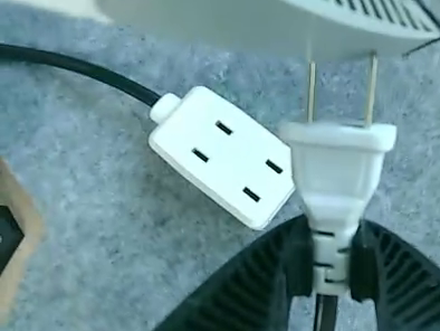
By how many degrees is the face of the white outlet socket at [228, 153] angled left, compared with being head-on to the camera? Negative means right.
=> 8
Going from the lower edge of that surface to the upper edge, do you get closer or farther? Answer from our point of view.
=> farther
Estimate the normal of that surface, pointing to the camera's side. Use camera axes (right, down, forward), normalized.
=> [-0.15, -0.21, -0.97]
